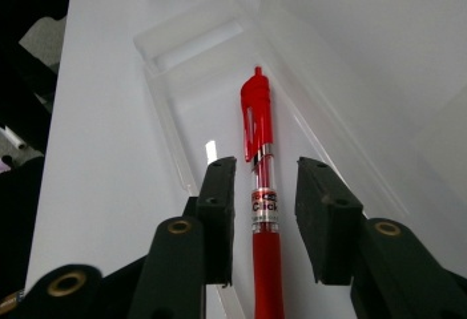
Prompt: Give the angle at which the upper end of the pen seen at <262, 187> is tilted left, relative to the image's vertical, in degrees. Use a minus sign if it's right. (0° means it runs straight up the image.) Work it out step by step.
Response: Ends: upper <254, 67>; lower <270, 318>
Result: 4

